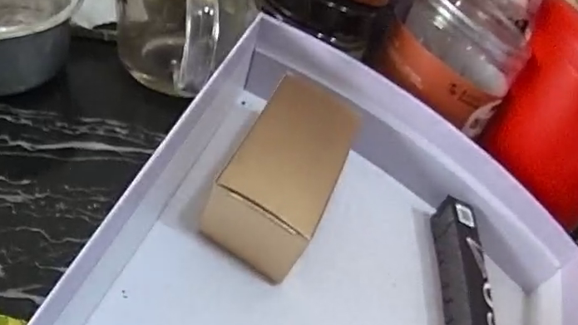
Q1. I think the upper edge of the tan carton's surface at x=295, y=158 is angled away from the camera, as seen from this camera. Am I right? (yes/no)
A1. Yes.

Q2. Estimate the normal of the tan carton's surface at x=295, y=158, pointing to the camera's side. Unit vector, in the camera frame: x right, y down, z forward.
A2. x=0.33, y=-0.67, z=-0.67

